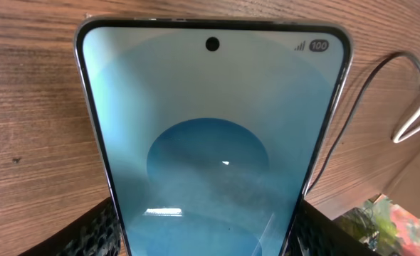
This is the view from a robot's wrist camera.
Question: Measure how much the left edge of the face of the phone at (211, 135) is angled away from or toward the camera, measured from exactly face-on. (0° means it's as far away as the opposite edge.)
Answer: toward the camera by 1 degree

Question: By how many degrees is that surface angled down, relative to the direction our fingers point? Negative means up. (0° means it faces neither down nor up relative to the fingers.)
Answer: 2

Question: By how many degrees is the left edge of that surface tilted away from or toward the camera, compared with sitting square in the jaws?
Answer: 0 degrees

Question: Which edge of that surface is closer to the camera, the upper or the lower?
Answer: the upper edge

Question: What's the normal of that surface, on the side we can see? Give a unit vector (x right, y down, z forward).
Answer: (0.02, 0.46, -0.89)

